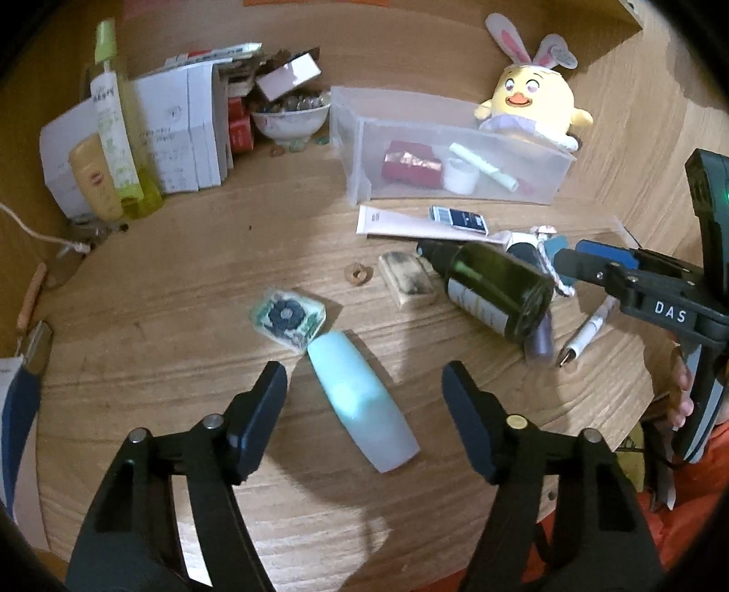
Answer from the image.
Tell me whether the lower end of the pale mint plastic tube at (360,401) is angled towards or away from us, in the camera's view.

towards

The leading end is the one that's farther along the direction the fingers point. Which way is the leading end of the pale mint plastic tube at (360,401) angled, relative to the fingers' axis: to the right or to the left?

left

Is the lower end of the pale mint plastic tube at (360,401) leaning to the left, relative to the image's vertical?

no

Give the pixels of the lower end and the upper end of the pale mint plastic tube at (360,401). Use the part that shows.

(400,465) and (321,335)

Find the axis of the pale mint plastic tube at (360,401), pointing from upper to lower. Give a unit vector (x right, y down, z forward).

(0.50, 0.70, -0.52)

